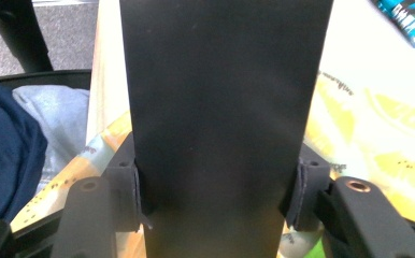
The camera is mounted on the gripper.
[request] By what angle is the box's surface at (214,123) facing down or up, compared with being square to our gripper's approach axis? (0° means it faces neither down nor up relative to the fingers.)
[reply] 7° down.
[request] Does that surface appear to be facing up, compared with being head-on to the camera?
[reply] No.
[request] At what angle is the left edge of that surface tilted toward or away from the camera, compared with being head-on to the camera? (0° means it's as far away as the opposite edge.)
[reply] 4° toward.
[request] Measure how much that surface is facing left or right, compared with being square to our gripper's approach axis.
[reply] 3° left.
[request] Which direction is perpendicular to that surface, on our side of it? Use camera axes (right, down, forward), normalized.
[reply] x=0.04, y=0.40, z=-0.91
